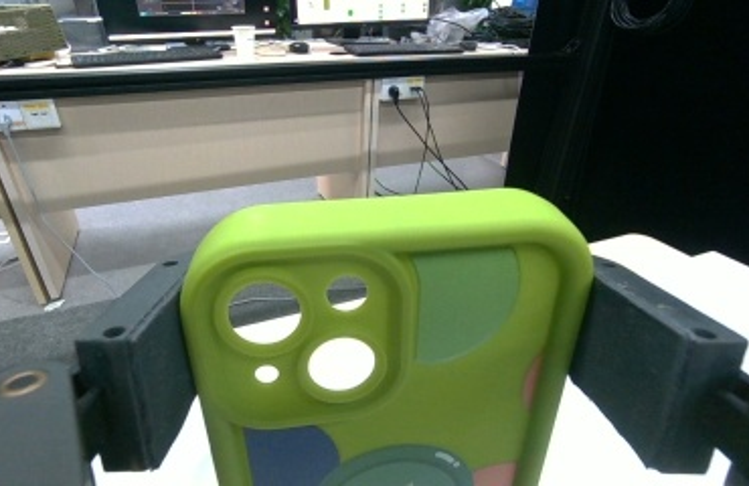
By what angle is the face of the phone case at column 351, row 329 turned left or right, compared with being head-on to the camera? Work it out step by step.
Normal (right, down, forward): x=0.15, y=0.34, z=-0.93
Result: 7° right

